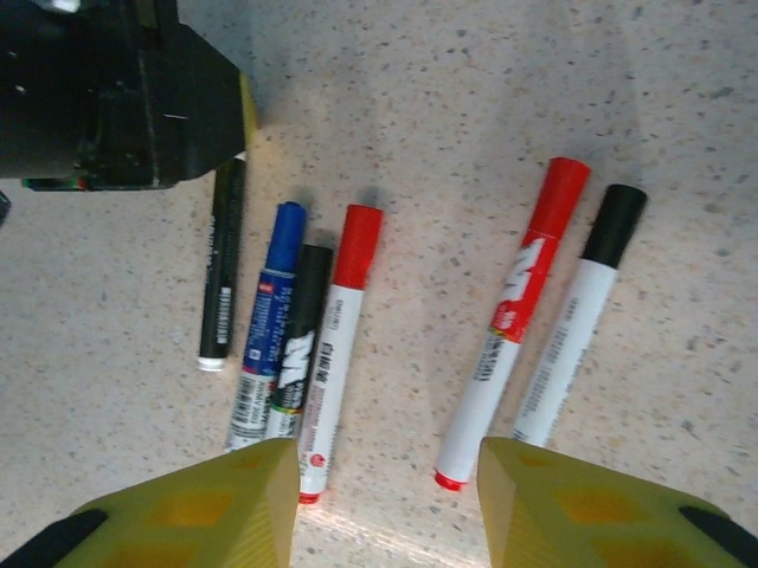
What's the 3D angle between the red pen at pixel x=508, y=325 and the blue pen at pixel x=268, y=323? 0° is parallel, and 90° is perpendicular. 8°
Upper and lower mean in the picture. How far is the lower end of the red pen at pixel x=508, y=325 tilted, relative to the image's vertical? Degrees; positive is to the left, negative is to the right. 21
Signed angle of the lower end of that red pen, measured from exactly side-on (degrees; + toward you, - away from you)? -5
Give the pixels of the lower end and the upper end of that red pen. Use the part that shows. x=445, y=488 and x=571, y=159
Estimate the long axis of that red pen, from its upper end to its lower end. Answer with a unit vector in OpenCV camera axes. [-0.33, 0.94, 0.09]
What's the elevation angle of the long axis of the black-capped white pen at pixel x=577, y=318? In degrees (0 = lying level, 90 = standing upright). 1°
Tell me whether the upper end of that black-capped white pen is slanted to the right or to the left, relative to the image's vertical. Right
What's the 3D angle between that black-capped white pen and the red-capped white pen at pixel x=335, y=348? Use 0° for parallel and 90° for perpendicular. 8°
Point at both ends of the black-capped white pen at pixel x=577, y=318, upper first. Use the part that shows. x=630, y=186 and x=526, y=444
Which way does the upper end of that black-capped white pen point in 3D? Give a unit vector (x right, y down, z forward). [0.34, -0.94, -0.08]
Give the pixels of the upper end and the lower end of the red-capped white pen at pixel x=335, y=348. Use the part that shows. x=364, y=205 and x=303, y=503
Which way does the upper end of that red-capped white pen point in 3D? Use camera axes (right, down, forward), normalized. [0.20, -0.98, -0.04]
